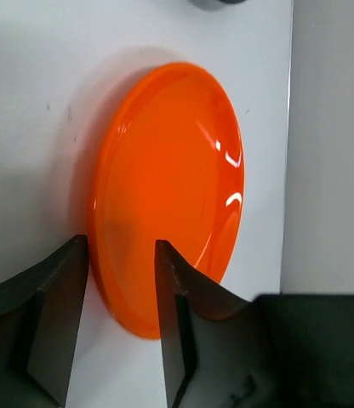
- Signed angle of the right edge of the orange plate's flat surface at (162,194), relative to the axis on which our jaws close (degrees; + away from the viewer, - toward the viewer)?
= 50
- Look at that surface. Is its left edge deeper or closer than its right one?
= Closer.
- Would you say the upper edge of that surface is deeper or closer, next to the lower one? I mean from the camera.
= Closer.
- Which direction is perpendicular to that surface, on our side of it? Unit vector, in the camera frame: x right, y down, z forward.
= [0.84, 0.12, -0.53]
